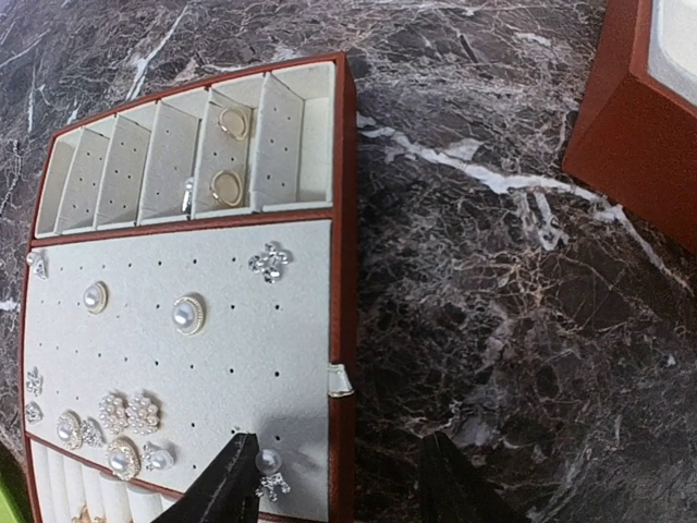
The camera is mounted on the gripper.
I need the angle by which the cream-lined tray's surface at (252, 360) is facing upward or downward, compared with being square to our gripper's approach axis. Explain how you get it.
Normal (right, down, forward): [-0.20, -0.19, -0.96]
Fingers: [-0.02, -0.43, 0.90]
Result: Upward by 37 degrees
